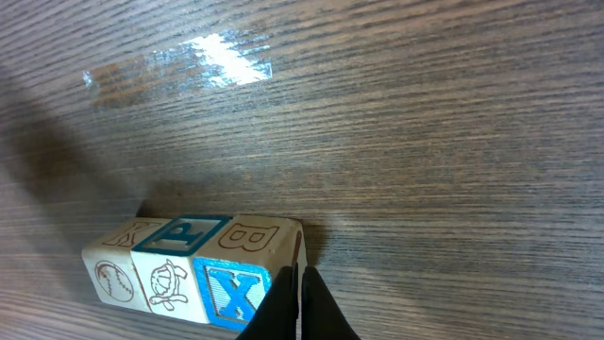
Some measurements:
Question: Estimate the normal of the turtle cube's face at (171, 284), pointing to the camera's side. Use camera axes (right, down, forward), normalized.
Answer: [-0.30, 0.34, -0.89]

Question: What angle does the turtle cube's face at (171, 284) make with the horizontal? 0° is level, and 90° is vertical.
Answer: 2 degrees

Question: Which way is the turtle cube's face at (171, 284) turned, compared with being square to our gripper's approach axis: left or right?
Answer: left

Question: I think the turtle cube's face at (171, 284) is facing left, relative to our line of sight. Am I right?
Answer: yes

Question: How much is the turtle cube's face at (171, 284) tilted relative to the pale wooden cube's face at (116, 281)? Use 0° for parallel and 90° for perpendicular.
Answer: 1 degree

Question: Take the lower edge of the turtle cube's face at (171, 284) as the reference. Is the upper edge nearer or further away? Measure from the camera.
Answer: nearer

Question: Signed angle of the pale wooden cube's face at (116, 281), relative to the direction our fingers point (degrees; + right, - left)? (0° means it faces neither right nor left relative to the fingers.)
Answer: -19

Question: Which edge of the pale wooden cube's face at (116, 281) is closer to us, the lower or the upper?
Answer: upper

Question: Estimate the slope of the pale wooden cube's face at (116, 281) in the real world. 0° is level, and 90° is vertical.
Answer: 1 degree

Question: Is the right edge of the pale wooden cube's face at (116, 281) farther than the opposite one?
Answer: no

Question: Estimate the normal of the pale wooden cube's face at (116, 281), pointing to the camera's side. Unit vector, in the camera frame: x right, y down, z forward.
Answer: [-0.32, 0.33, -0.89]

